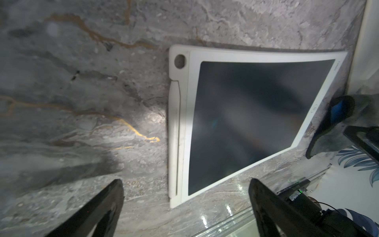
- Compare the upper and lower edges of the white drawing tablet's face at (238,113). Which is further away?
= lower
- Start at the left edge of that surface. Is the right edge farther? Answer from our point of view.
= yes
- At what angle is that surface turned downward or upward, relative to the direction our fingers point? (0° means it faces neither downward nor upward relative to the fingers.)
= 3 degrees down
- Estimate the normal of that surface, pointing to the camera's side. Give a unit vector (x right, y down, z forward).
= x=0.44, y=0.48, z=-0.76
